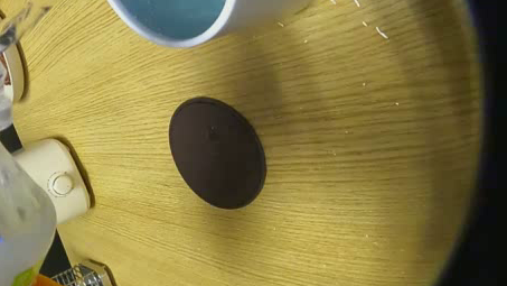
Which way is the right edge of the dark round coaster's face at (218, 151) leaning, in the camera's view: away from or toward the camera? toward the camera
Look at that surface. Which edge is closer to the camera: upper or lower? the upper edge
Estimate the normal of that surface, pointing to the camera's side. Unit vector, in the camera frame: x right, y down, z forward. (-0.50, 0.39, -0.78)
